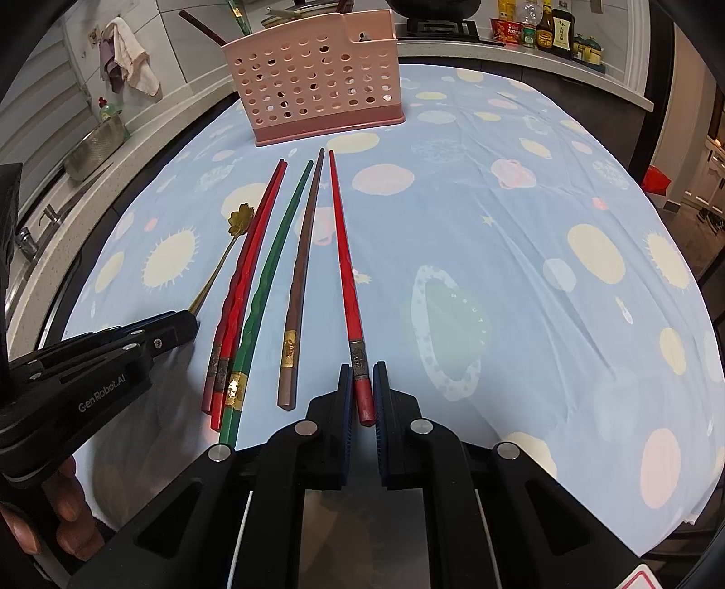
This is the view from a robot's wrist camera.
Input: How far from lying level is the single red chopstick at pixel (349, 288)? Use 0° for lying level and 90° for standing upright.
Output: 1 degree
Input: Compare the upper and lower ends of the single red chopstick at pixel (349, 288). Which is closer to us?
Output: lower
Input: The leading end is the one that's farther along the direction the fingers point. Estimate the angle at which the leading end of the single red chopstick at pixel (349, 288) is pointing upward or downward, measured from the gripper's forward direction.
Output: 42 degrees up
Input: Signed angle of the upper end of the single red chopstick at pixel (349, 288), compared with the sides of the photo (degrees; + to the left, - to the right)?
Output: 8
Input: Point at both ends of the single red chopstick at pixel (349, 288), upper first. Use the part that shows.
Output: (331, 150) and (369, 427)
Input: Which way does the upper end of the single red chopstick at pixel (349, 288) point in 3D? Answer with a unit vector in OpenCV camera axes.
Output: x=-0.14, y=-0.81, z=0.57
